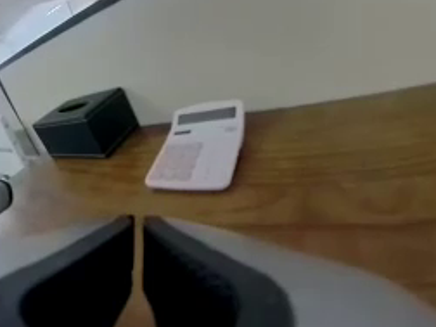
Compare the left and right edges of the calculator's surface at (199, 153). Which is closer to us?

Right

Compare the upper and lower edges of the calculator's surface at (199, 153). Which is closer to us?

Lower

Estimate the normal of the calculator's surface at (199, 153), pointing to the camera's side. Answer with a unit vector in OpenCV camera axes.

[-0.33, -0.62, -0.72]

